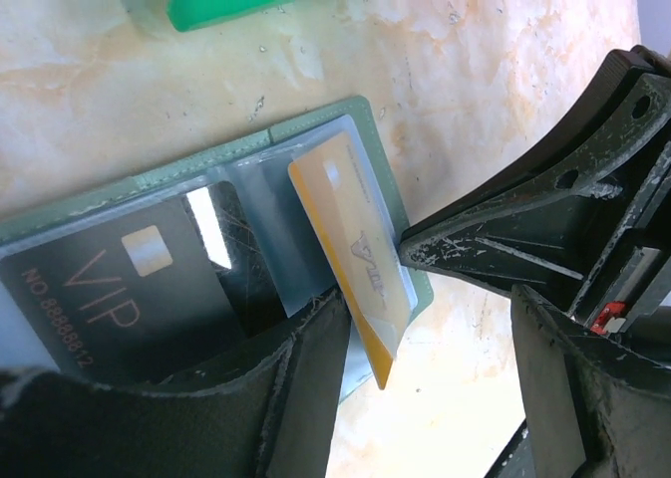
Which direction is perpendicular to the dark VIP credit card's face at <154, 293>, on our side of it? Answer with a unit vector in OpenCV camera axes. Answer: [0.64, -0.05, -0.77]
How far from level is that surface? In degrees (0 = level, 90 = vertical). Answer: 3°.
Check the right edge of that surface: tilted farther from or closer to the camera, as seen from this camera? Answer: Farther.
